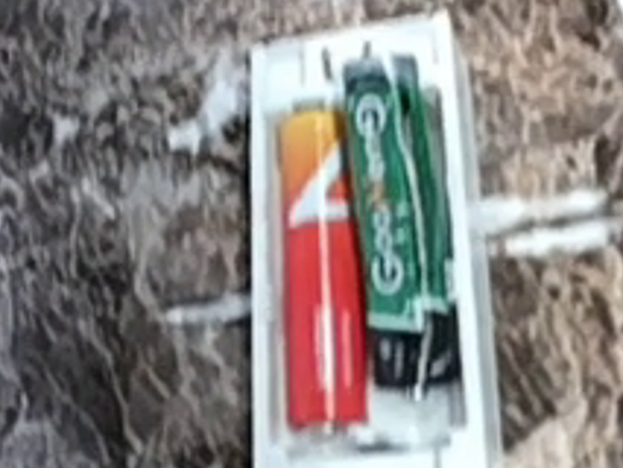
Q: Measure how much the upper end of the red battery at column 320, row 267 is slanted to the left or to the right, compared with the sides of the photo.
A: 4° left
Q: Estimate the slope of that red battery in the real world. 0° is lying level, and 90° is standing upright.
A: 1°
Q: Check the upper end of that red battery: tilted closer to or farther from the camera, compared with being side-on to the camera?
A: farther
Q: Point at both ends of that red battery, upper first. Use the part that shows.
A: column 310, row 109 and column 330, row 426
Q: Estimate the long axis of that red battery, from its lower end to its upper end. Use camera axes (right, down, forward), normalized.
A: [-0.06, -0.93, 0.37]
